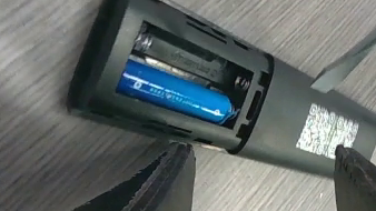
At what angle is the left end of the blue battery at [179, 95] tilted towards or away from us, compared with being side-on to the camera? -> towards us by 33 degrees
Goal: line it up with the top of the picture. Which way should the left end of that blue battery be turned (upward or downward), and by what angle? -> turn it downward by 18 degrees
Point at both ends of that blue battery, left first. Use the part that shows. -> [120, 76] and [235, 114]
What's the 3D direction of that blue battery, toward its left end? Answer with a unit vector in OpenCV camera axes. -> x=-0.79, y=-0.26, z=-0.55
